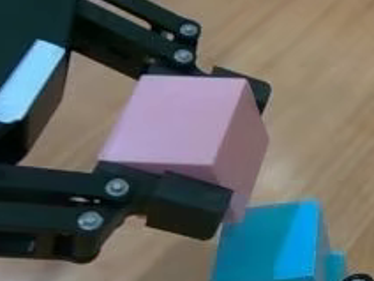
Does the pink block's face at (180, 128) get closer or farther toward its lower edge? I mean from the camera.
closer

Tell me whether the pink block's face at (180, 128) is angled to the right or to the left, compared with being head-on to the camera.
left

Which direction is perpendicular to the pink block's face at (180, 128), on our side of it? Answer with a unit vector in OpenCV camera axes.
(-0.28, -0.58, -0.76)

